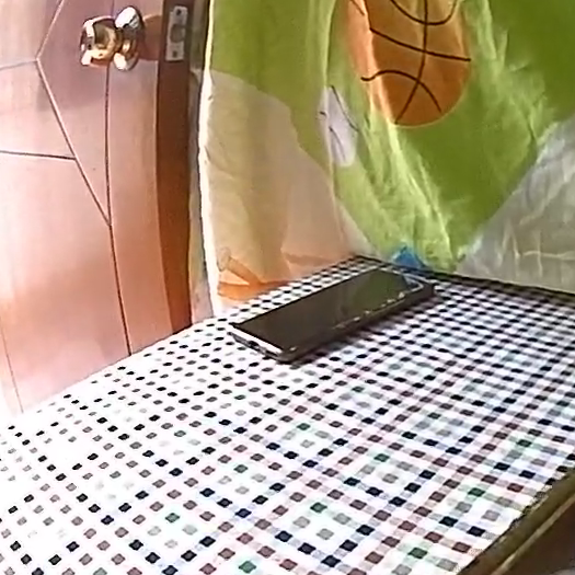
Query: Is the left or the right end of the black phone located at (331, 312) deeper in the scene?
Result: right
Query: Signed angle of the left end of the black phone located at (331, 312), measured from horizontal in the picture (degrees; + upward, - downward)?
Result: -22
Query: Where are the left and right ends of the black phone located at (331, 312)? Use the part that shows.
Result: (235, 351) and (429, 275)
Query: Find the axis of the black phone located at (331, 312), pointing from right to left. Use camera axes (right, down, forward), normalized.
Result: [-0.84, 0.26, -0.47]
